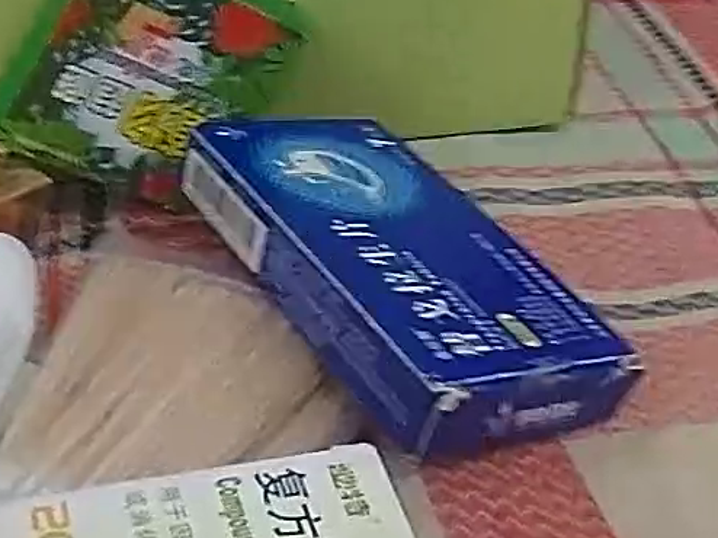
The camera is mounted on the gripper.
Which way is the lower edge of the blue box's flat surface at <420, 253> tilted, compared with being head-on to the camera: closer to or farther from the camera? closer to the camera
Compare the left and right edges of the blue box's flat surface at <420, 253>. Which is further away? the right edge
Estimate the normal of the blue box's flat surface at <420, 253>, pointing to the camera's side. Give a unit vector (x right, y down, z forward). (0.22, -0.84, -0.50)
